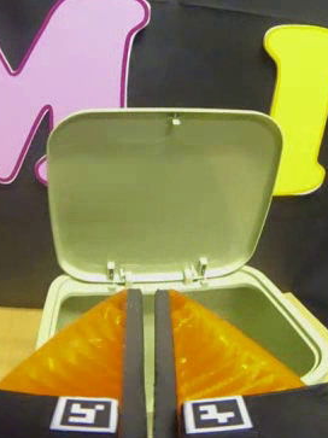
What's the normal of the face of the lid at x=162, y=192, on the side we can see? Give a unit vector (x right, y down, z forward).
x=0.17, y=0.50, z=-0.85

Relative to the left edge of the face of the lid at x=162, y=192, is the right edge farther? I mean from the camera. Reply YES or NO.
YES

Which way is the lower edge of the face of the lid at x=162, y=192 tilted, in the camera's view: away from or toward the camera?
Away

